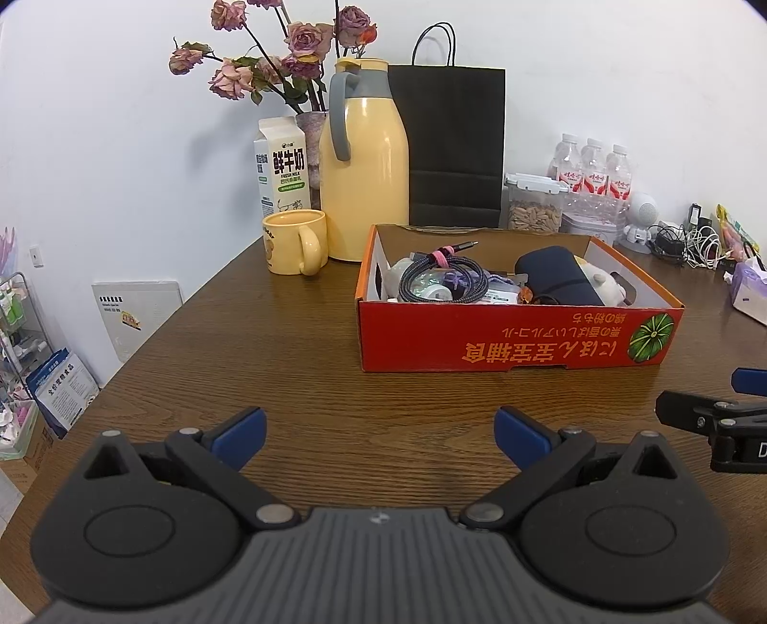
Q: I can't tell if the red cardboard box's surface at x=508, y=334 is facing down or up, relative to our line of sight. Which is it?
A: down
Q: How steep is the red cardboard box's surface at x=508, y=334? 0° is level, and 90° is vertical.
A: 88°
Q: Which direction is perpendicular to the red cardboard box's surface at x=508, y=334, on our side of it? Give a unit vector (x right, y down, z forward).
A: (-0.03, 0.53, -0.85)
